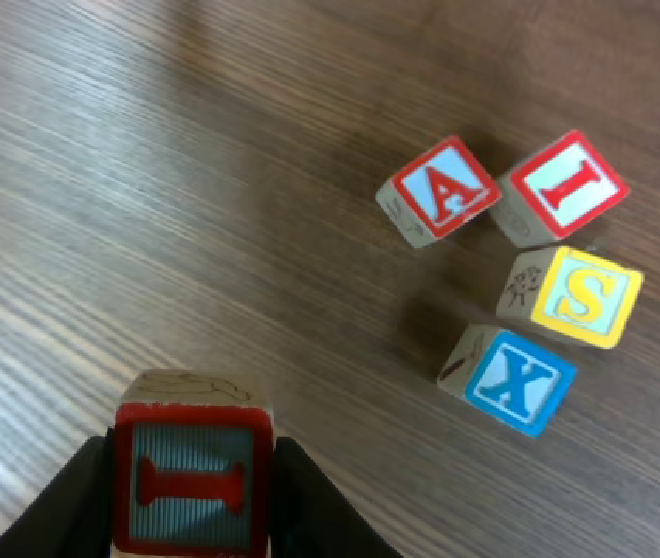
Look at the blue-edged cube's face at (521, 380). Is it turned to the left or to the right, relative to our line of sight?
right
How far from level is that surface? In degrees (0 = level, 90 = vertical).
0°
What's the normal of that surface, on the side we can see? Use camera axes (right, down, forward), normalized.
x=0.09, y=-0.03, z=-1.00
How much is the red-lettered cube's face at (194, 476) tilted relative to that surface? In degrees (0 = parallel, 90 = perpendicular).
7°
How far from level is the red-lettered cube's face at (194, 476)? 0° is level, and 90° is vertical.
6°
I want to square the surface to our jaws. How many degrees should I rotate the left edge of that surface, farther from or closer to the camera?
turn it closer to the camera by 3°
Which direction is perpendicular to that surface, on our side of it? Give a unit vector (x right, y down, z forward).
x=0.21, y=-0.03, z=-0.98
